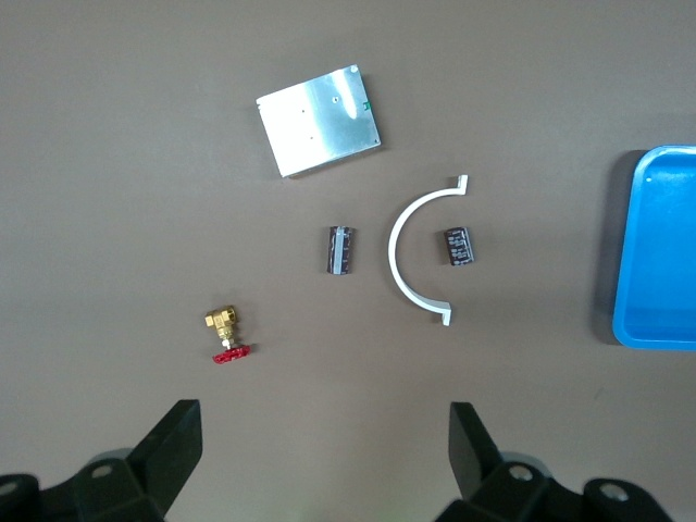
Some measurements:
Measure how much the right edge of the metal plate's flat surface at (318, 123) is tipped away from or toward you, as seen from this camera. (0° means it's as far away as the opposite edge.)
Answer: toward by 6 degrees
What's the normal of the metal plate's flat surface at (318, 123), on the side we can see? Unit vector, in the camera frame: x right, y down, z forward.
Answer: (-0.03, 0.18, -0.98)
